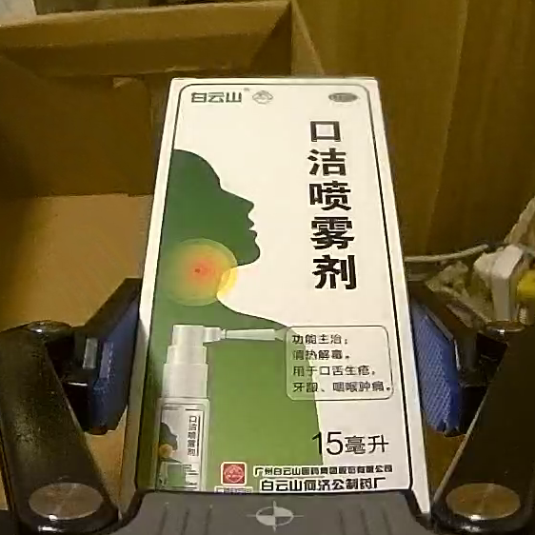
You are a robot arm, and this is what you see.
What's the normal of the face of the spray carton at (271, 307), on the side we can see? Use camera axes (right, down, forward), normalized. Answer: (-0.01, -0.53, -0.85)
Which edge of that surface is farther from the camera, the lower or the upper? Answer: The upper edge
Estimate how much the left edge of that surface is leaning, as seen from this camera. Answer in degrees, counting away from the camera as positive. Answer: 0
